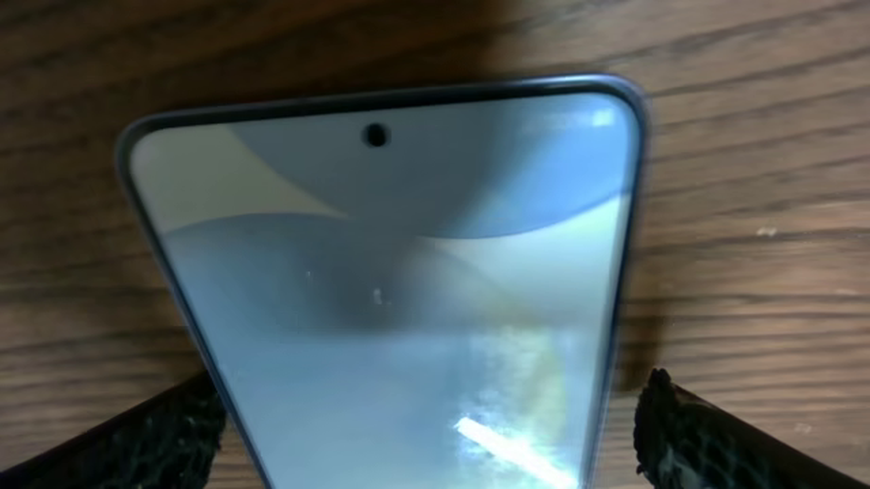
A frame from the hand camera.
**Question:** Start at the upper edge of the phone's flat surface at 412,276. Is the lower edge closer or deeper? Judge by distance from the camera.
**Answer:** Deeper.

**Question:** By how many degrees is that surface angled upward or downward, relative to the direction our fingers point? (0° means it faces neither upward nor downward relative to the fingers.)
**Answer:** 3° down.

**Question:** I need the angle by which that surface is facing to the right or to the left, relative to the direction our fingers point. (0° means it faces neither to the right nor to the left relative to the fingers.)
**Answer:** 2° right.

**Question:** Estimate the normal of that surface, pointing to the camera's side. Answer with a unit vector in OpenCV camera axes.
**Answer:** [0.02, 0.49, -0.87]

